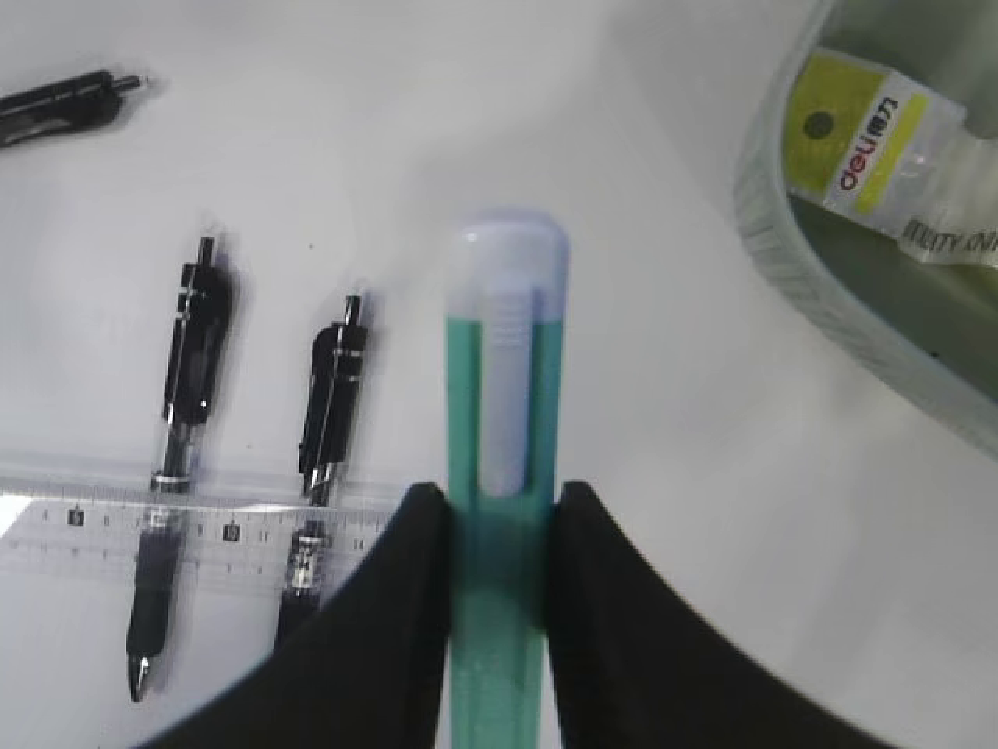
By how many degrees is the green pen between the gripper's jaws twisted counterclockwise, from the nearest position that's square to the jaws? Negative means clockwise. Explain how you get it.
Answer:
Ends: upper (506, 211); lower (495, 748)
Axis, lower to upper (right, down, forward): x=0.02, y=-0.93, z=-0.38
Fingers: x=-0.02, y=-0.45, z=0.89
Result: -1
